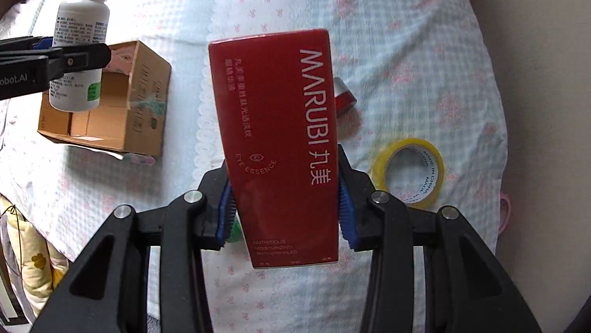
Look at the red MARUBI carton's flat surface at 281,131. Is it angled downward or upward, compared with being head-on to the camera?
Down
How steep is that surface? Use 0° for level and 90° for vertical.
26 degrees
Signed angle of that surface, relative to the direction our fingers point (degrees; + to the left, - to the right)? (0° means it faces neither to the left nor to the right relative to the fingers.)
1
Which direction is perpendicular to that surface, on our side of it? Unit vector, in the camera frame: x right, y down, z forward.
x=0.02, y=0.45, z=-0.89
